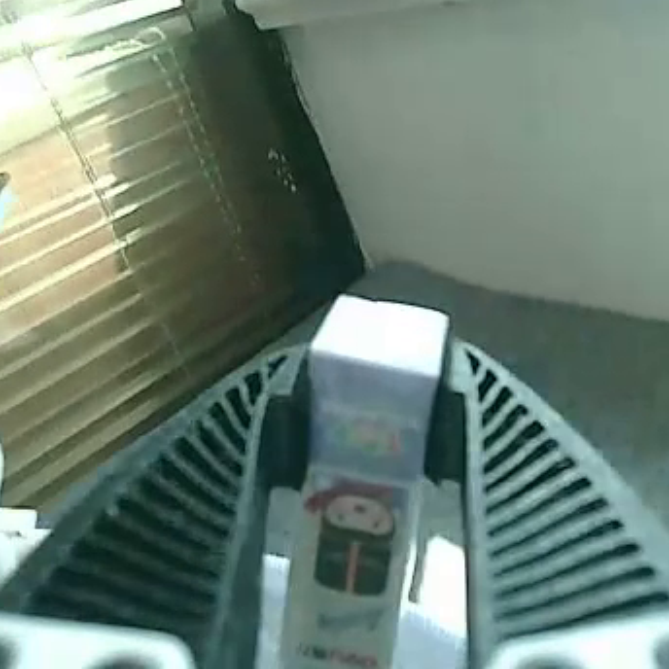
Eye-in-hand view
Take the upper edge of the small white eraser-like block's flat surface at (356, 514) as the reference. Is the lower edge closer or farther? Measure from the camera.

farther

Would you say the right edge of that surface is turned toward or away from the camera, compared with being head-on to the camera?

toward

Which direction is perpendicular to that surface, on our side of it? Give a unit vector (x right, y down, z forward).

(-0.19, 0.40, -0.90)

